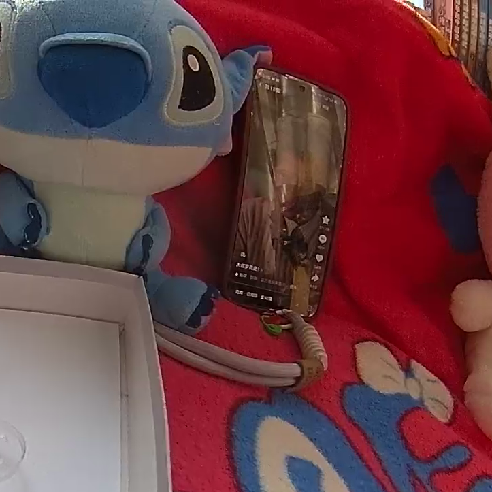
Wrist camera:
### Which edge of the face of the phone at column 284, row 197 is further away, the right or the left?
Right.

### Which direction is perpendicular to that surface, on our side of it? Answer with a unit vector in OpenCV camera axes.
x=0.36, y=0.13, z=-0.92

